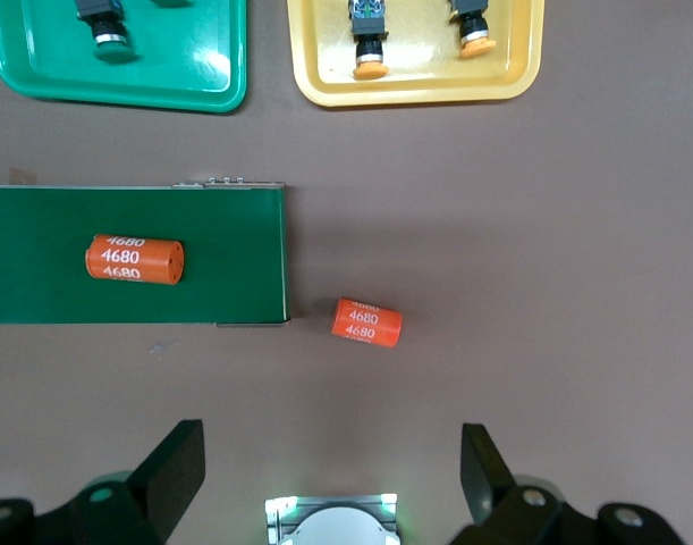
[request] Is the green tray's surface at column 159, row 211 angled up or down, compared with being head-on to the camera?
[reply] Down
